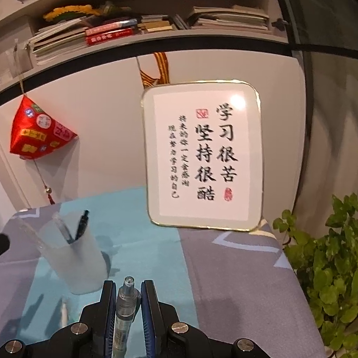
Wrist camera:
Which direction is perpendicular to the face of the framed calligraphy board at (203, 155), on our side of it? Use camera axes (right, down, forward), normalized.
x=-0.19, y=0.06, z=-0.98

